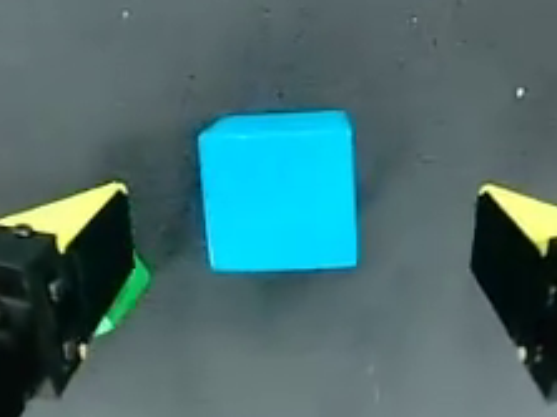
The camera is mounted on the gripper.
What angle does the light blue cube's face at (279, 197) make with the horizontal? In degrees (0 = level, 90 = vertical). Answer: 1 degree
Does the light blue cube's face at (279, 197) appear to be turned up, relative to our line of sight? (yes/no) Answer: no
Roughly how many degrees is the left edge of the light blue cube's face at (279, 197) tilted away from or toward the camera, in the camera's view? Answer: 3 degrees away
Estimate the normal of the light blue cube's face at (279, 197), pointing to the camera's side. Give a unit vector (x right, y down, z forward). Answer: x=-0.05, y=0.26, z=-0.96
